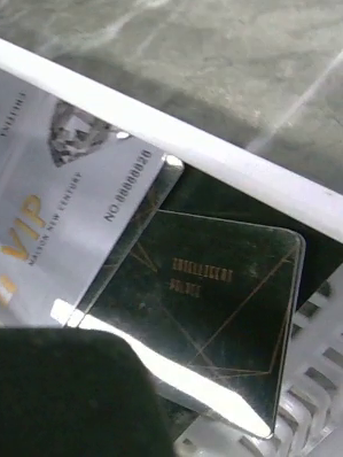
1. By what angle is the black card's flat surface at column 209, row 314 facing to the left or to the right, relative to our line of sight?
20 degrees to the left
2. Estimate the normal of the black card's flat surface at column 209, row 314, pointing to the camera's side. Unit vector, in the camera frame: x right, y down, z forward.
(-0.39, 0.04, -0.92)
